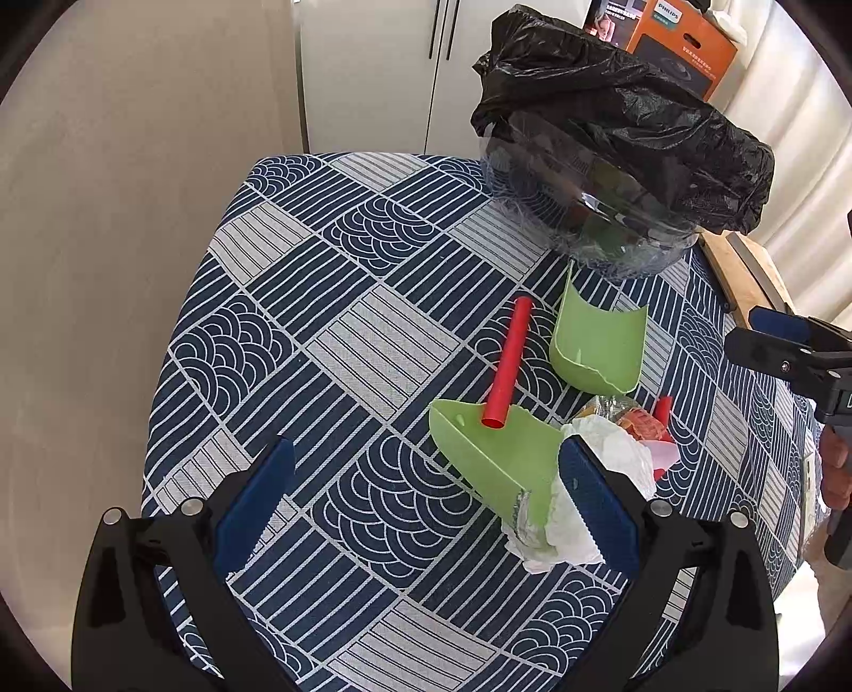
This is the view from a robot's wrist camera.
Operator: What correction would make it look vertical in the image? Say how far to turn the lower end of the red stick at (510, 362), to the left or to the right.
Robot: Turn it 14° right.
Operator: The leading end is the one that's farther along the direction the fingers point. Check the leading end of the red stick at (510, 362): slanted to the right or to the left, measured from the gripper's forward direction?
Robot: Right.
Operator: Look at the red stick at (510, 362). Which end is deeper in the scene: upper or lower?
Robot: Upper.
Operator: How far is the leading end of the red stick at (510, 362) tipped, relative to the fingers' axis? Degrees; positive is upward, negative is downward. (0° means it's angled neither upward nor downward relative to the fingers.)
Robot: 36
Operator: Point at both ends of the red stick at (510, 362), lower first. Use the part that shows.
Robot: (492, 428) and (525, 296)
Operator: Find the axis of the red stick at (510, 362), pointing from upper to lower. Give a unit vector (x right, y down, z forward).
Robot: [-0.35, 0.72, -0.60]
